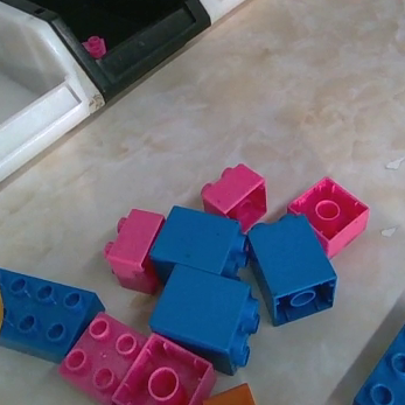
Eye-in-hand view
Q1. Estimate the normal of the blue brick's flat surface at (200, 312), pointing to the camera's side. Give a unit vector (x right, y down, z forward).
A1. [-0.13, -0.59, -0.79]

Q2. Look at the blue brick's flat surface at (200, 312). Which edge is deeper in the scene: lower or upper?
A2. Upper

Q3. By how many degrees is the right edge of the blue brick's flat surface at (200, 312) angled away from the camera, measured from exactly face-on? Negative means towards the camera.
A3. -9

